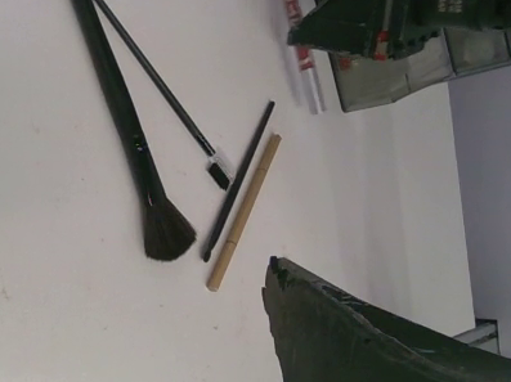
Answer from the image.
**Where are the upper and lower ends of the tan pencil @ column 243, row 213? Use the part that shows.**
column 276, row 134 and column 210, row 290

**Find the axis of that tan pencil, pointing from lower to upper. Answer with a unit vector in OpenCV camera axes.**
(0.31, -0.76, 0.58)

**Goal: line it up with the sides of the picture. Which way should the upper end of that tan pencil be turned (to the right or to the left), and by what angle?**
Turn it left by 23 degrees

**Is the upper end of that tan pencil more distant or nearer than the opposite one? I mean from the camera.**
More distant

